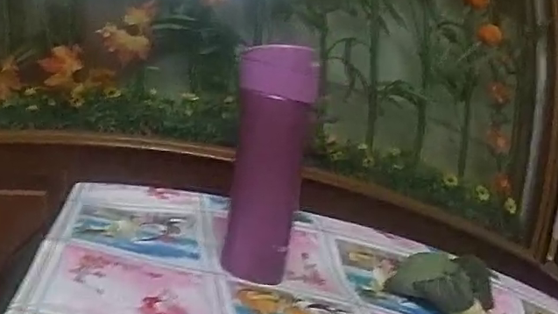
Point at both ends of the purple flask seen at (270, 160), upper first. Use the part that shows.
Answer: (280, 40) and (249, 281)
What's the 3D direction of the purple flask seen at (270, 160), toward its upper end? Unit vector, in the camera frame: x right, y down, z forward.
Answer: (0.20, -0.97, -0.14)
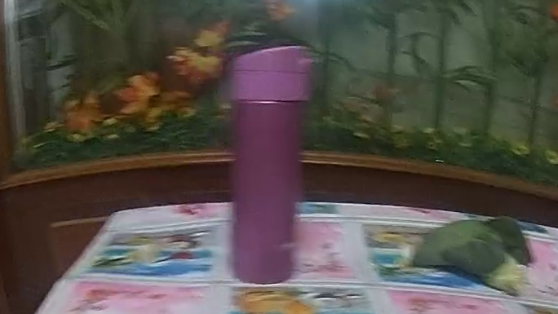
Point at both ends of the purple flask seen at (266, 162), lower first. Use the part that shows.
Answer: (262, 284) and (271, 43)
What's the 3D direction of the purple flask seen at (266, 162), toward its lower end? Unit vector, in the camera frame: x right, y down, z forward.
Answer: (-0.04, 0.98, 0.19)
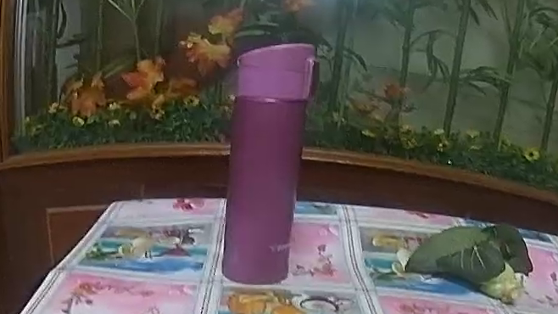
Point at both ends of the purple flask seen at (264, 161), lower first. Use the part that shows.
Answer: (251, 284) and (281, 41)
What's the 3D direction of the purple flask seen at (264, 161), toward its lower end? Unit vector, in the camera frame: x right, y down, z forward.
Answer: (-0.11, 0.98, 0.18)
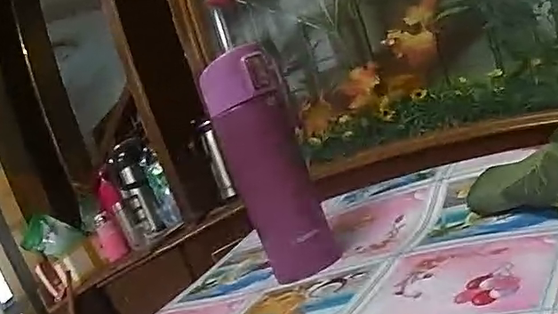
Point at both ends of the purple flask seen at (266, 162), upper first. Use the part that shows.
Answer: (223, 53) and (315, 274)
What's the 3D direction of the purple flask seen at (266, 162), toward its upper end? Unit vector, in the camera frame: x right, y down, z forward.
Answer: (-0.40, -0.91, -0.07)
